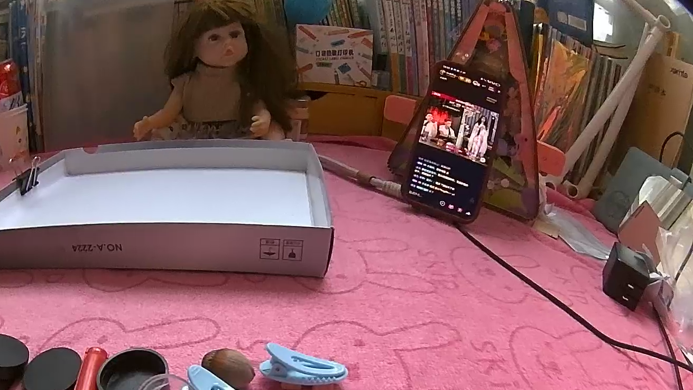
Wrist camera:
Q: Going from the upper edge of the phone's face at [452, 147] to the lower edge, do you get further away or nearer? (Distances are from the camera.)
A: nearer
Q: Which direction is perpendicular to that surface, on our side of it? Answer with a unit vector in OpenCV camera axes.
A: [-0.15, -0.20, -0.97]
